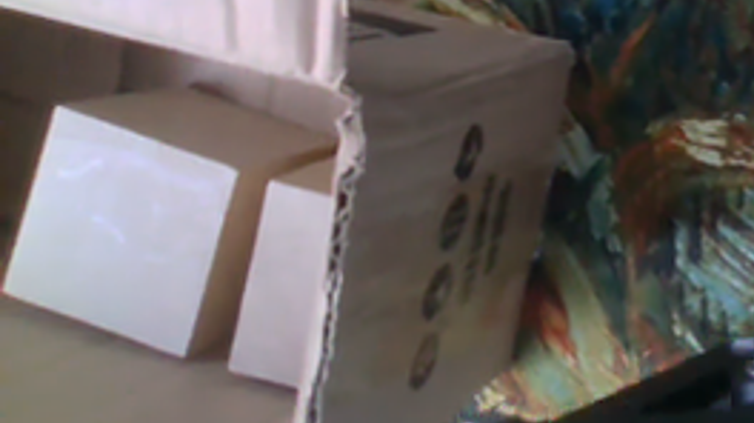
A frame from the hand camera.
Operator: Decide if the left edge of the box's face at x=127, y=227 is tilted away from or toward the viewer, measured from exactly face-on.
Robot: away
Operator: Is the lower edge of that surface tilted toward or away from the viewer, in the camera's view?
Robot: away
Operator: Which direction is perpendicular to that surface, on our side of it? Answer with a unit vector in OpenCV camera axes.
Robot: (-0.43, 0.17, -0.89)
